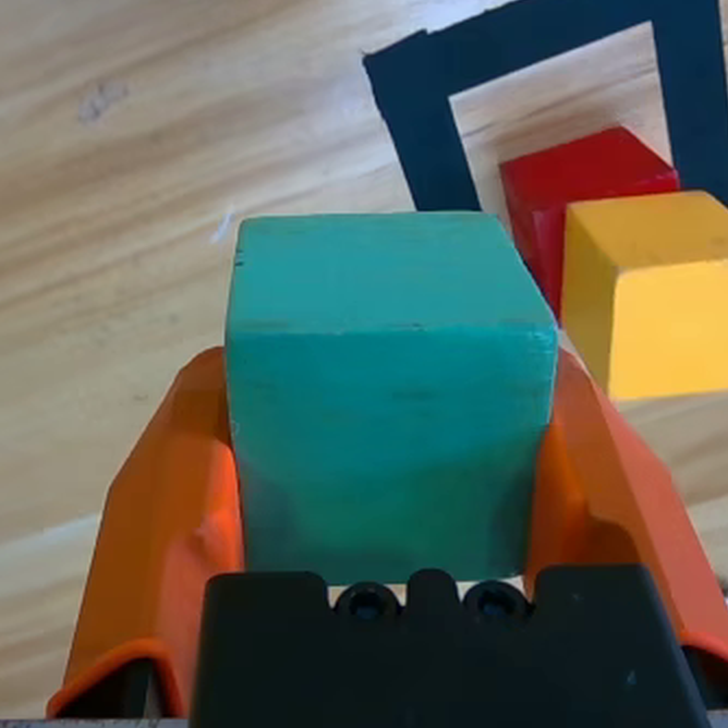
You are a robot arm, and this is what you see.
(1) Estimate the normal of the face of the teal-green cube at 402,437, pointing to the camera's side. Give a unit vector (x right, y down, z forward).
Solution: [0.05, 0.52, -0.86]
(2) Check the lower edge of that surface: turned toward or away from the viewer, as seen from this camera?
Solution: Away
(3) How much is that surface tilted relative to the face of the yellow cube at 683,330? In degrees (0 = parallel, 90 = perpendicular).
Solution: 3°
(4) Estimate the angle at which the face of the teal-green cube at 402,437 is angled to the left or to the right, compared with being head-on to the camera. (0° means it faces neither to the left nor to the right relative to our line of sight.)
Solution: 6° right
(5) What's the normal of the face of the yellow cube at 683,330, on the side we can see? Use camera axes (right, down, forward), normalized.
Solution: [0.07, 0.56, -0.83]
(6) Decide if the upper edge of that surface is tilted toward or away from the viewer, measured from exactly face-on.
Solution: Toward
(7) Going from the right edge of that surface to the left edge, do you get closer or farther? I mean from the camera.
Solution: Closer
